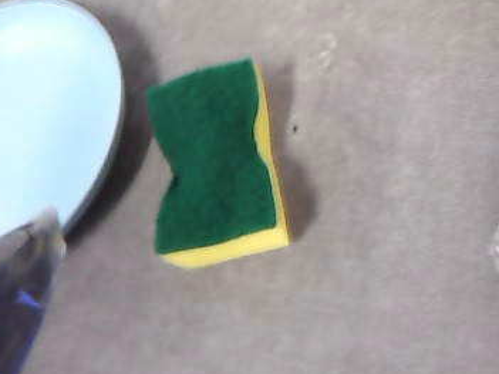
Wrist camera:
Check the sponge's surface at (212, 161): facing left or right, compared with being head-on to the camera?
left
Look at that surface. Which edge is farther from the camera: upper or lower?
the upper edge
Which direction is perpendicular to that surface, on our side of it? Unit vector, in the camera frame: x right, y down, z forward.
x=-0.29, y=-0.27, z=-0.92
